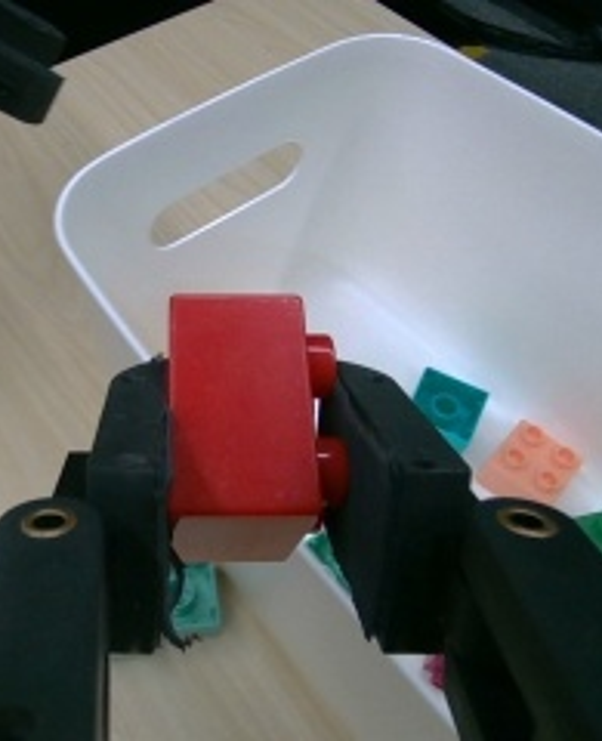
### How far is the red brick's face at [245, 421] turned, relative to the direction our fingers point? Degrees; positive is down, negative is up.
-45

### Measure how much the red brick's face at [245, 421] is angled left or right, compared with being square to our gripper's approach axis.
0 degrees

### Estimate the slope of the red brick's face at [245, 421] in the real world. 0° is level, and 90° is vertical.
7 degrees

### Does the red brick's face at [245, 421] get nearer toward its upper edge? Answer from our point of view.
no

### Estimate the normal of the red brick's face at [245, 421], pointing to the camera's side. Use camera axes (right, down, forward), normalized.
(0.16, -0.45, -0.88)

